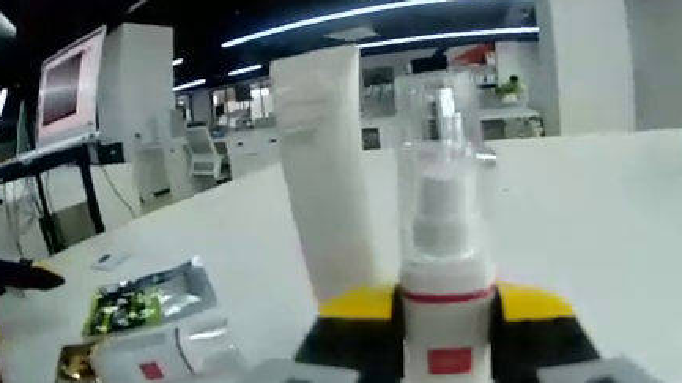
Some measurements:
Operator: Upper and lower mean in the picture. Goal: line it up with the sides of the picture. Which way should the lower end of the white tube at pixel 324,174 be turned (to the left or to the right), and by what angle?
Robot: turn it 8° to the left
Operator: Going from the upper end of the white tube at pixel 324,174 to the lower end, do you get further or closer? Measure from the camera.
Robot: further
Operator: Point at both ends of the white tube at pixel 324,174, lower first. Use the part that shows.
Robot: 347,297 and 314,49
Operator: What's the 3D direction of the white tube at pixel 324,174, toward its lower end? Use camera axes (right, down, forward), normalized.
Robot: (0.13, 0.97, 0.19)
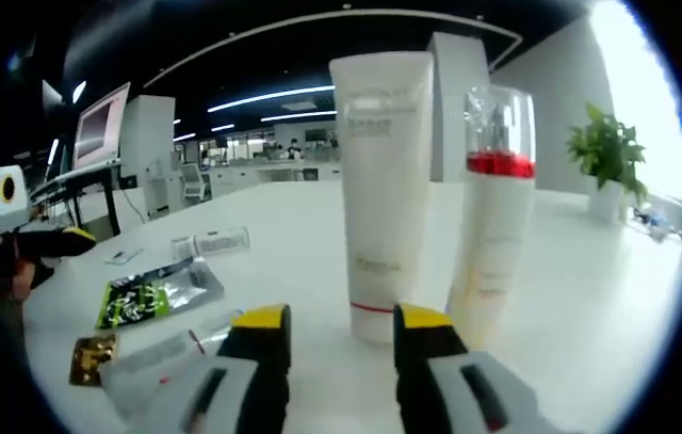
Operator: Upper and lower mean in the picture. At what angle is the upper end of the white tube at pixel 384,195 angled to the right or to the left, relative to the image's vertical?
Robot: 2° to the right
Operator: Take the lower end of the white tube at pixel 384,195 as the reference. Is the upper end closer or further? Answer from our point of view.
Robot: closer
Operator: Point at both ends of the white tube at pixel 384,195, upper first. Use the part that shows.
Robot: 383,50 and 371,341
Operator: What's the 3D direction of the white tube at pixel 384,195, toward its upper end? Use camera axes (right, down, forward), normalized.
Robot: (0.01, -0.97, -0.24)
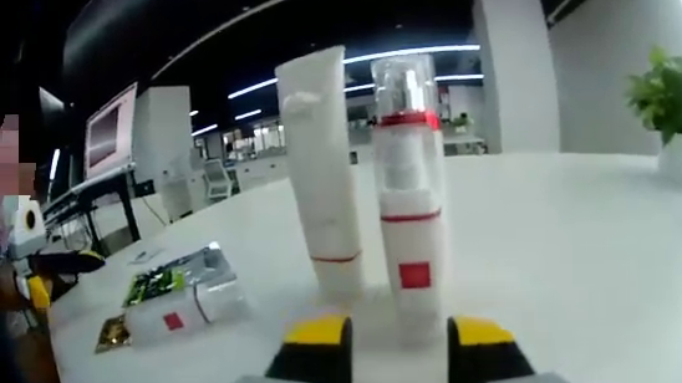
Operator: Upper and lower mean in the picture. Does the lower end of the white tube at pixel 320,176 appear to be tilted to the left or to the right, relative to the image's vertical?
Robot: to the right
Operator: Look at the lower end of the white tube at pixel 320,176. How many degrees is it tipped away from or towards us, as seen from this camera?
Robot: 6° away from us
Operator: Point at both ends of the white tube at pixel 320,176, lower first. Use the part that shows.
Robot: 346,302 and 306,49
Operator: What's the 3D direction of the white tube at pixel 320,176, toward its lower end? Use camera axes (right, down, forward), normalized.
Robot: (0.16, 0.98, 0.15)
